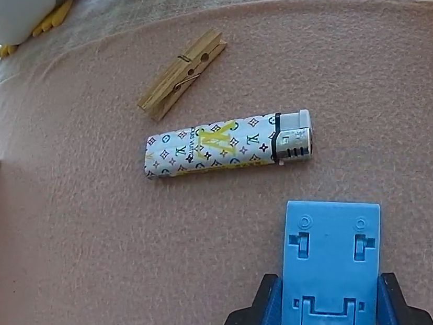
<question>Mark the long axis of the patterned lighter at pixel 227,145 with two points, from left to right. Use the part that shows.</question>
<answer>143,160 and 312,133</answer>
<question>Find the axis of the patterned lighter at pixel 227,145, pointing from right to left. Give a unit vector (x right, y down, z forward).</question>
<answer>(-0.93, 0.14, 0.34)</answer>
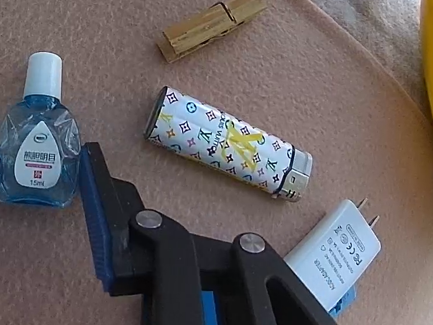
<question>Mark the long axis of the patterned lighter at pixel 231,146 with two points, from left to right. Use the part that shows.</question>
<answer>152,110 and 309,181</answer>
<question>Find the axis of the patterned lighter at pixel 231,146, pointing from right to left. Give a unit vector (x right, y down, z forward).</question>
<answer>(-0.82, -0.36, -0.43)</answer>
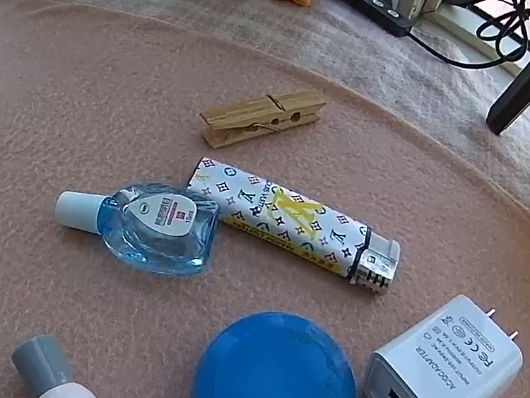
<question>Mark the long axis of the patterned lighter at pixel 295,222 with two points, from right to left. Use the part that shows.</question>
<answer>394,276 and 191,176</answer>
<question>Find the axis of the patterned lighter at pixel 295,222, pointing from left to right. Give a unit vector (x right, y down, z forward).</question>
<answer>(0.92, 0.39, -0.05)</answer>
